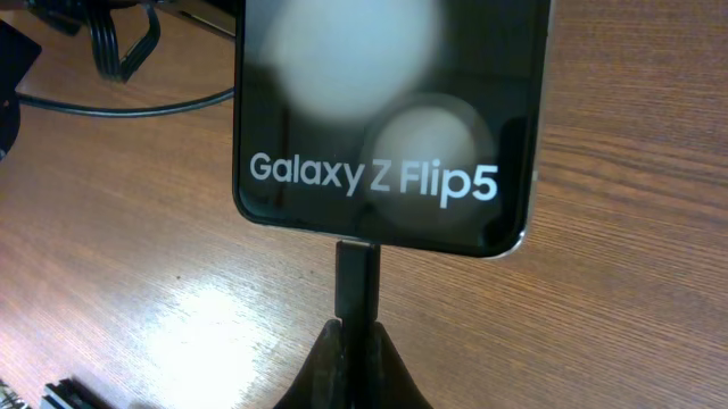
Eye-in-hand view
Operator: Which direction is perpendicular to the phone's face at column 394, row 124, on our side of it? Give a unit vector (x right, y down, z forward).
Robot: x=-0.38, y=0.05, z=-0.92
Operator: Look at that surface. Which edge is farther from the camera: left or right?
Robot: Left
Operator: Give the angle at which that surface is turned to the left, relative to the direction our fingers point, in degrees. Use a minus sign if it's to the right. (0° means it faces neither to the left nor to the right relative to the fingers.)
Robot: 24
